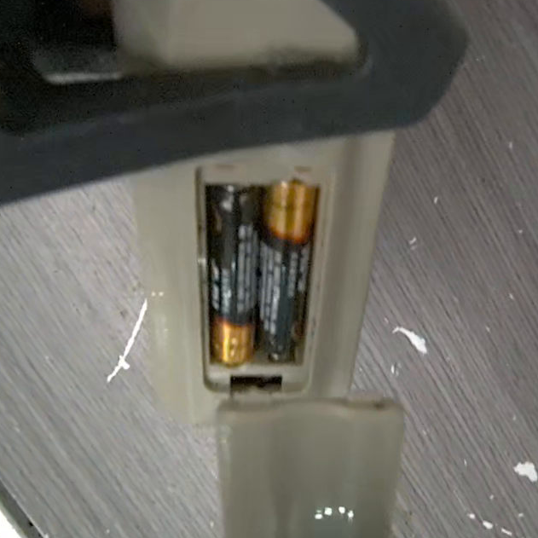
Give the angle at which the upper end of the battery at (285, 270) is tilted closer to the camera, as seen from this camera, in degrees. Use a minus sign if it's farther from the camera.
41

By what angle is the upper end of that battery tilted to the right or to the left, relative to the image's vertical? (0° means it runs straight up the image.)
right by 3 degrees

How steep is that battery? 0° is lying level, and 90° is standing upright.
26 degrees

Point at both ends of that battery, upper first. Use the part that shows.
(290, 180) and (279, 362)

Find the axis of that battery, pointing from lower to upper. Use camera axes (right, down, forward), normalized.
[0.03, -0.77, -0.64]

